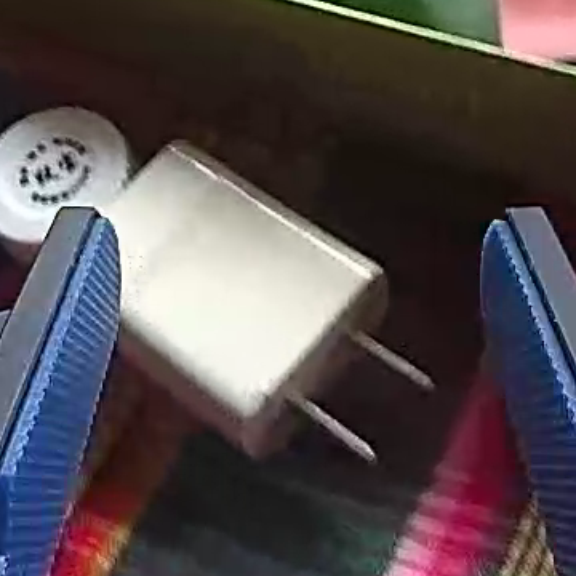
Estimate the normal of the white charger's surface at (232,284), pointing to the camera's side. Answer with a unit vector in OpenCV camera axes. x=-0.12, y=-0.43, z=-0.89
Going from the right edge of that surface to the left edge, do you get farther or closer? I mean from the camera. farther
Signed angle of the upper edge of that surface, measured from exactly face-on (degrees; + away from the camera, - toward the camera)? 26
